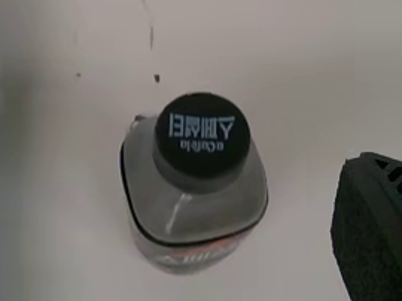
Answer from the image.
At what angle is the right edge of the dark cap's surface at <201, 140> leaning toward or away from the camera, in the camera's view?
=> Away from the camera by 6°
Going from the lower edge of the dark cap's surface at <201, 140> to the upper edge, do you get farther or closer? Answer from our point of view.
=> Farther
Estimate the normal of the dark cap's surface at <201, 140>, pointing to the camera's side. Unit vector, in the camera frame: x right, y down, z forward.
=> x=0.10, y=-0.36, z=-0.93
